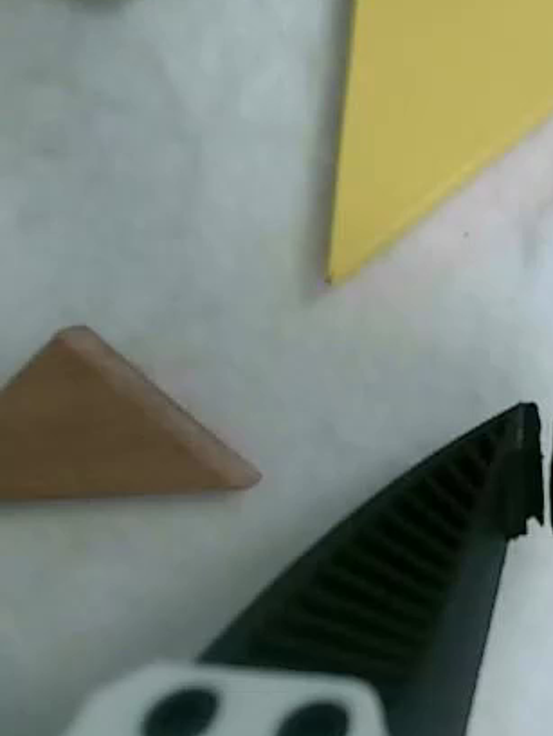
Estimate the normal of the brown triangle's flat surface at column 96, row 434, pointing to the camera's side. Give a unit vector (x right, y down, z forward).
[-0.24, 0.12, -0.96]
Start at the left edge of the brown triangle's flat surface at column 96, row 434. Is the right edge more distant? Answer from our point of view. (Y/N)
N
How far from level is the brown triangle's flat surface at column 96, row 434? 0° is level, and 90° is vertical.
7 degrees
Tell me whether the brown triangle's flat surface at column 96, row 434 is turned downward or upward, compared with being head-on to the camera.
downward
